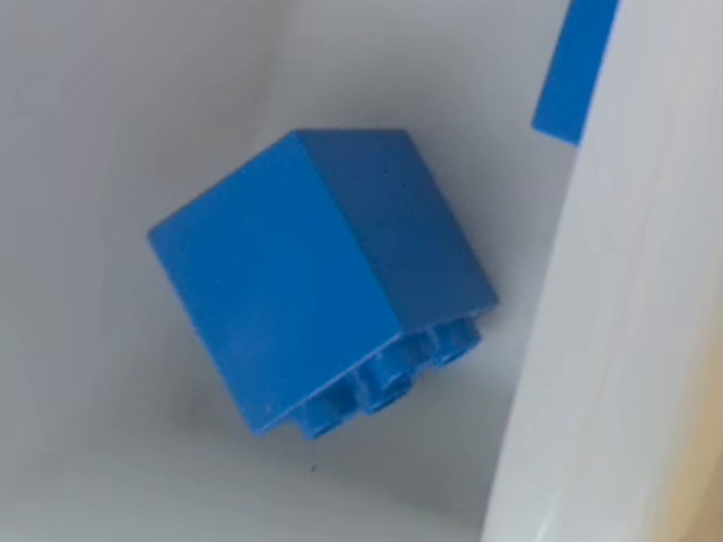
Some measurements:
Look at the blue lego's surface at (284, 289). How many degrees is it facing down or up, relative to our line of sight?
7 degrees down.
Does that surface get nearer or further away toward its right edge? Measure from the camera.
Nearer.
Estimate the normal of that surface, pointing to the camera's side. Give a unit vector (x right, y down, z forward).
x=-0.55, y=0.09, z=-0.83
